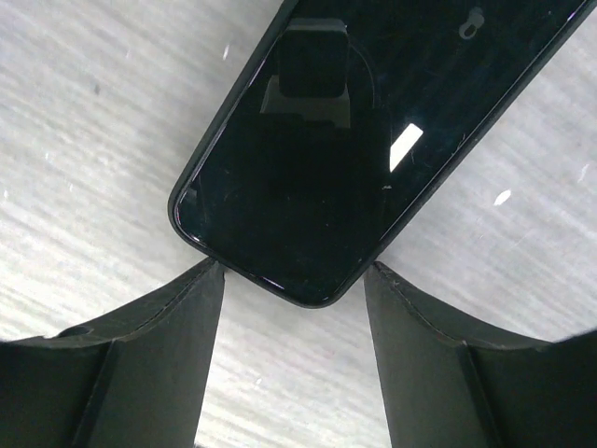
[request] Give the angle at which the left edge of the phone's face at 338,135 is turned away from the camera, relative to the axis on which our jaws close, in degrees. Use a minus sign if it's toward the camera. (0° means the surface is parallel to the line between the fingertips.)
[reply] 0
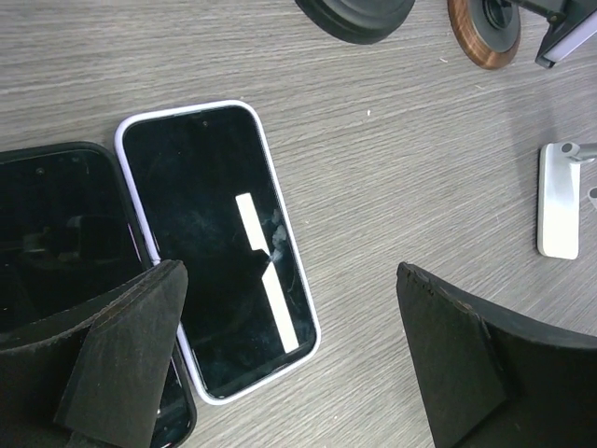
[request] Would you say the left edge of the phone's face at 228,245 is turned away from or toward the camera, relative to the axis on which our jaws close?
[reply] toward the camera
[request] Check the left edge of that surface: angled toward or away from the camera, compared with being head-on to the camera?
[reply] toward the camera
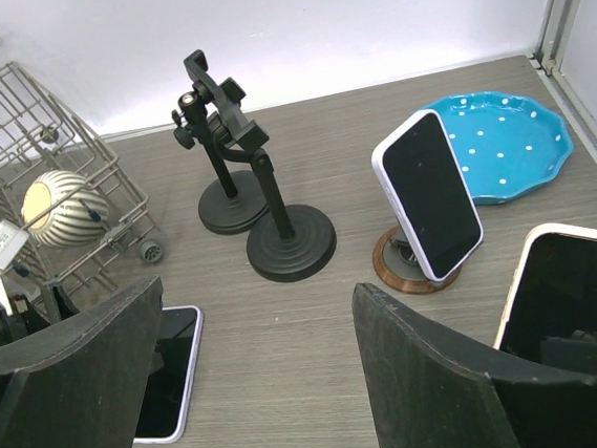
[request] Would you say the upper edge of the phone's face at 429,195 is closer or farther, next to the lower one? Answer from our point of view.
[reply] closer
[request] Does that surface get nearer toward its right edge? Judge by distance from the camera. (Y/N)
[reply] N
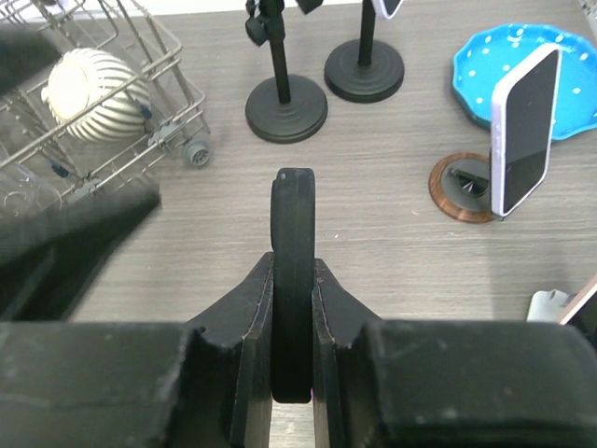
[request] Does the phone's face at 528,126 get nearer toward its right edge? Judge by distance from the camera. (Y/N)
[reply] N
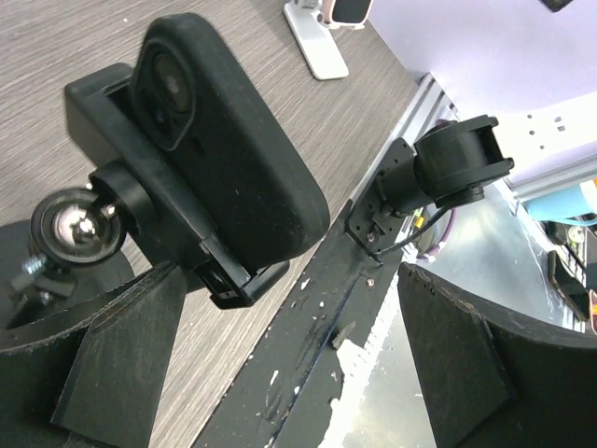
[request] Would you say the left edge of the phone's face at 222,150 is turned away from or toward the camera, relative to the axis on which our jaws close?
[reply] away from the camera
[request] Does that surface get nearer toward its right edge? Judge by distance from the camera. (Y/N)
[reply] Y
